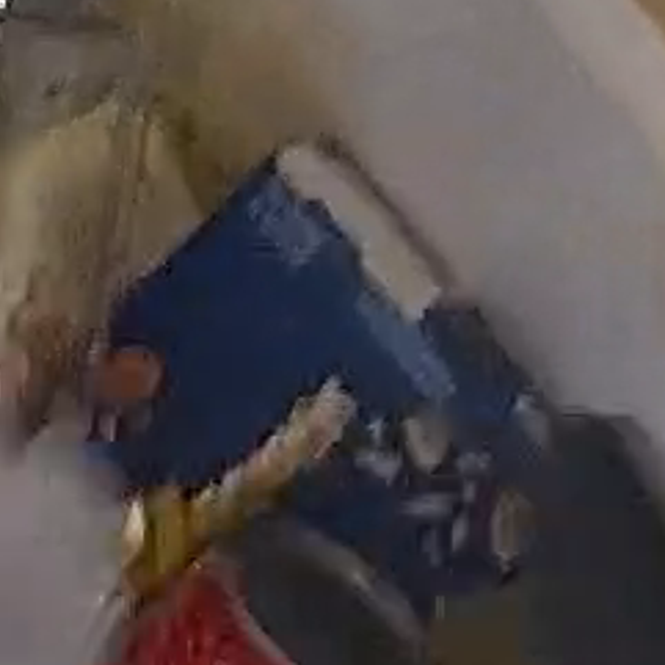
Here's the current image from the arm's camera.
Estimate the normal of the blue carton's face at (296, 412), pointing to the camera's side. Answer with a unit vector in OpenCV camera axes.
[-0.40, 0.15, -0.90]

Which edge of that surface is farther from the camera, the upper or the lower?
the lower edge

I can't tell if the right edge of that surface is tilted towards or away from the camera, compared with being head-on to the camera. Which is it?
towards the camera

